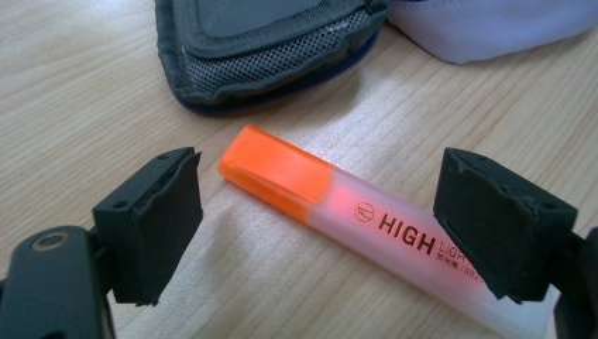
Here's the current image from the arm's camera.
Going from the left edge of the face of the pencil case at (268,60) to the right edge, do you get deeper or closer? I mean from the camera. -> closer
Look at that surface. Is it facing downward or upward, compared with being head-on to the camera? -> up
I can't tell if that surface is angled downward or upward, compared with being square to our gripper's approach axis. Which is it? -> up
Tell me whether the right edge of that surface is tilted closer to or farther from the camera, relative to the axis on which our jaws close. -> closer
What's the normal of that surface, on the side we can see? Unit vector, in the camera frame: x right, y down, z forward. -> (-0.16, -0.18, -0.97)
